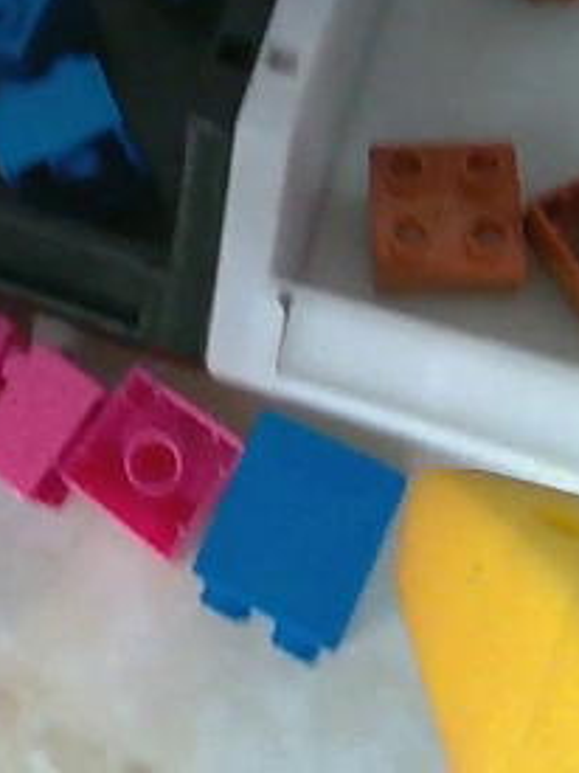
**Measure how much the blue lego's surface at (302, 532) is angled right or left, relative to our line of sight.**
3° left

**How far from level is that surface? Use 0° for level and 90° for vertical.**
1°

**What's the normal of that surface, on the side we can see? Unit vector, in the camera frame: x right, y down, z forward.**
(-0.05, -0.19, -0.98)

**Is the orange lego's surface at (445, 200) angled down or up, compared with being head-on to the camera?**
up

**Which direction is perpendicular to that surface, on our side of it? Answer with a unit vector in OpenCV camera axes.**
(-0.08, -0.16, -0.98)

